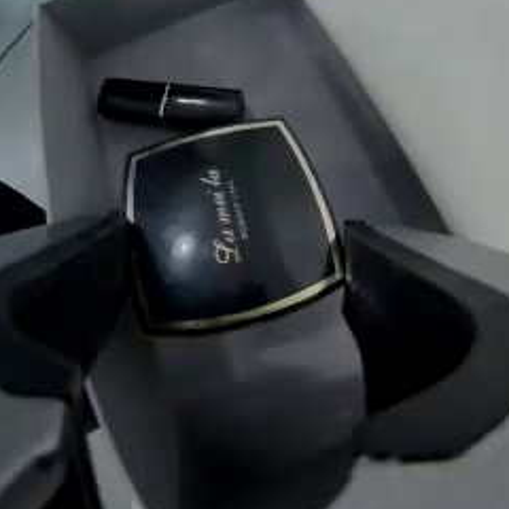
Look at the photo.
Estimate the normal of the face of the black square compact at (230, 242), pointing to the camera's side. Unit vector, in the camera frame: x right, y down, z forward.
x=0.03, y=0.01, z=-1.00
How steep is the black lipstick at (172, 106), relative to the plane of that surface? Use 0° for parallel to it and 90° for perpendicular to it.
2°.
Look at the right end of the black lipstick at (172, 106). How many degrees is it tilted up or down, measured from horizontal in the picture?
5° down.
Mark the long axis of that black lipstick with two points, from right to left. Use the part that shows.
(245, 111) and (97, 99)
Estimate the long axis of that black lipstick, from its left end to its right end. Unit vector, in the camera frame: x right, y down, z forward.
x=1.00, y=0.09, z=-0.01
